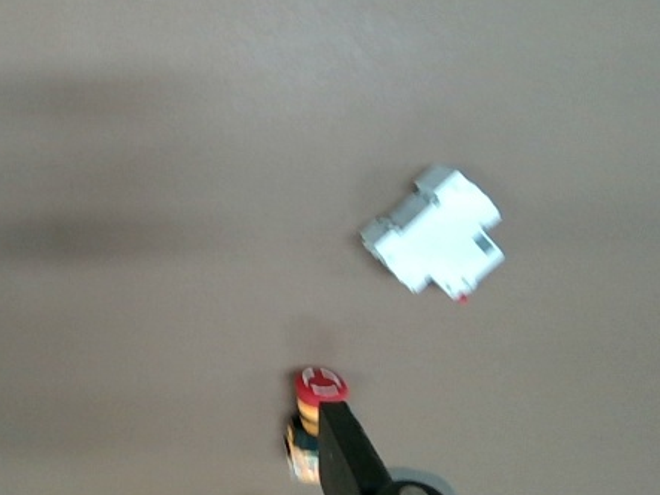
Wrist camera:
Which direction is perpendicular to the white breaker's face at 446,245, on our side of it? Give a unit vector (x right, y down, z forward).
x=0.21, y=0.29, z=-0.93
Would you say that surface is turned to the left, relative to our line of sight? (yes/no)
No
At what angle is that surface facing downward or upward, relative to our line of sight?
18° downward
